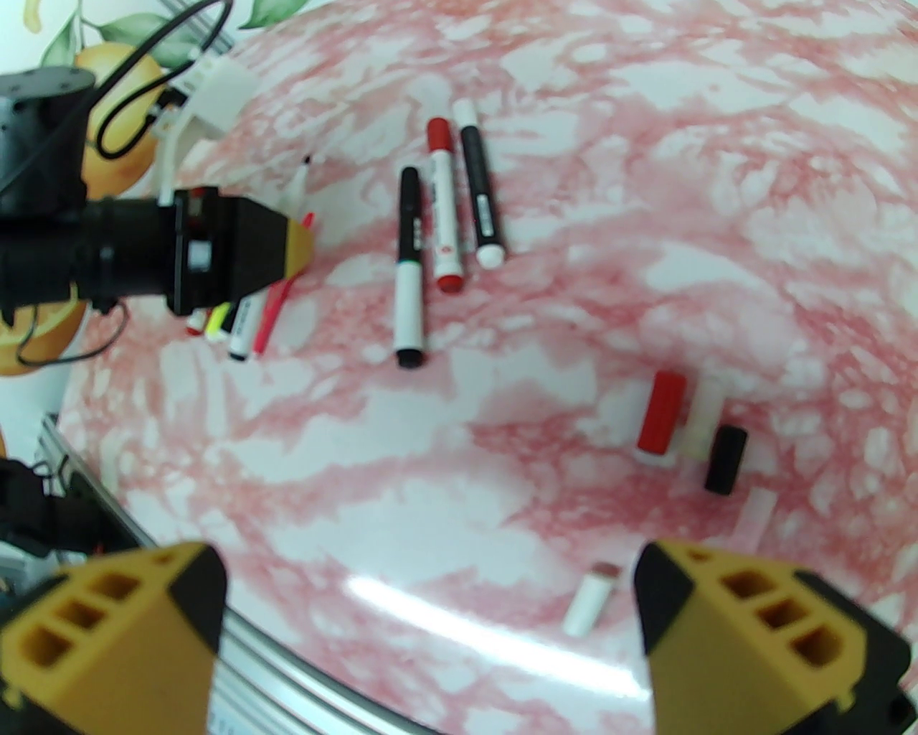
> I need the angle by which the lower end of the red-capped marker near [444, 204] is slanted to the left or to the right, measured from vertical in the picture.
right by 4 degrees
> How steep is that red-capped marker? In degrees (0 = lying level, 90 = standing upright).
1 degree
